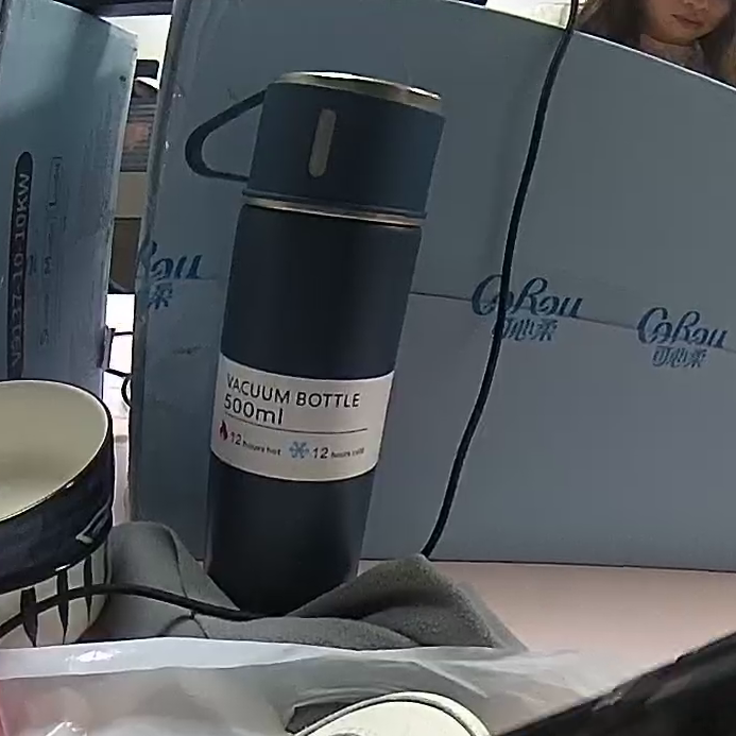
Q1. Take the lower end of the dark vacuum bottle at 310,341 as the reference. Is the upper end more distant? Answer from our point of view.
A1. No.

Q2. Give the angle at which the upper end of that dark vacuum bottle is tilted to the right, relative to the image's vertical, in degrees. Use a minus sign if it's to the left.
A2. 8

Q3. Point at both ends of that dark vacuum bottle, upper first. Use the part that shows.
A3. 356,76 and 282,614

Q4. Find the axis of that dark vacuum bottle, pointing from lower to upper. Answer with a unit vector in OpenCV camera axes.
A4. (0.14, -0.96, -0.23)

